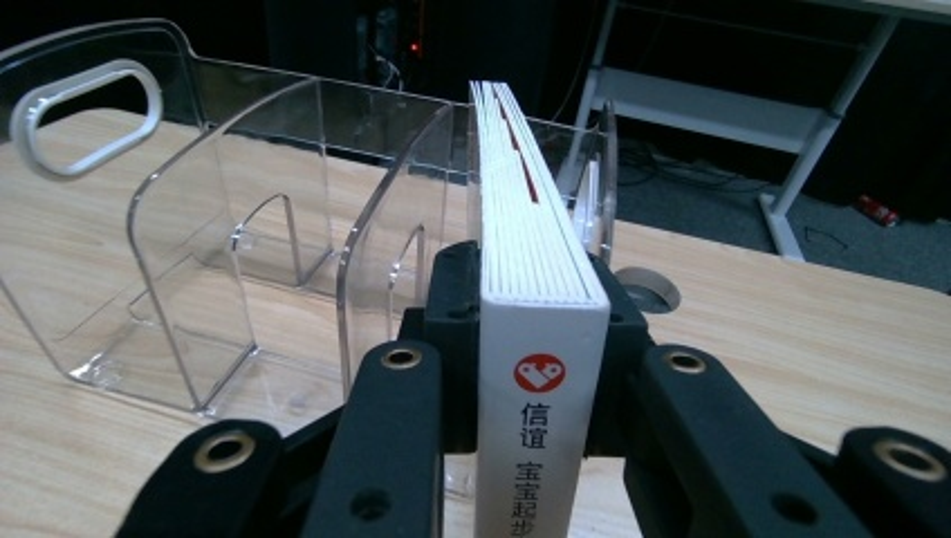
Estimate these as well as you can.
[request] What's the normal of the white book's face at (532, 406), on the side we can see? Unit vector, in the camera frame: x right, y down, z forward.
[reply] [0.03, 0.44, -0.90]
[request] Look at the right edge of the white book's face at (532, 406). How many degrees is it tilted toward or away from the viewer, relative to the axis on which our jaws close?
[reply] Away from the viewer by 2°
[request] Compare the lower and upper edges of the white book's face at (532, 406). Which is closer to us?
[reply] The upper edge
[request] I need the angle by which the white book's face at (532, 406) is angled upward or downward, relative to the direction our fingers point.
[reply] Downward by 8°
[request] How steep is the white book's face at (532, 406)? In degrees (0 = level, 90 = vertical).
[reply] 76°
